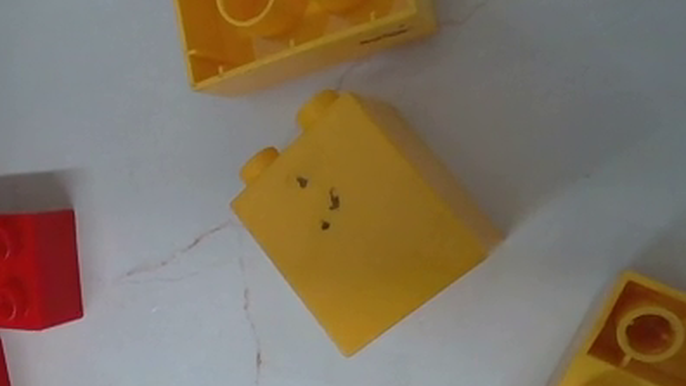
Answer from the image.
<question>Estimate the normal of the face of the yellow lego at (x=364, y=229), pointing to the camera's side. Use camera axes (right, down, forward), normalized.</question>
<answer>x=-0.30, y=0.03, z=-0.95</answer>
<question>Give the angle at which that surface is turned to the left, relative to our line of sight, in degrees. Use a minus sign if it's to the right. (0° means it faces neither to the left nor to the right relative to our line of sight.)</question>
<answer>16</answer>
